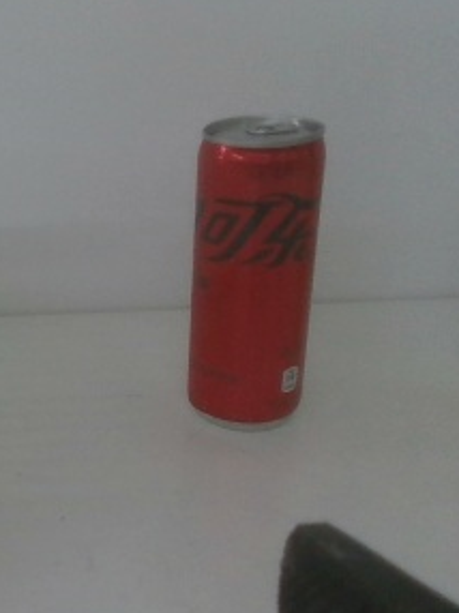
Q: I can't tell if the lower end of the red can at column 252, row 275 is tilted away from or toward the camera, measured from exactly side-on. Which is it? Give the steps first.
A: Ends: lower column 244, row 428; upper column 262, row 116
Axis, upper to lower (right, down, forward): (-0.03, 0.87, 0.49)
Result: away
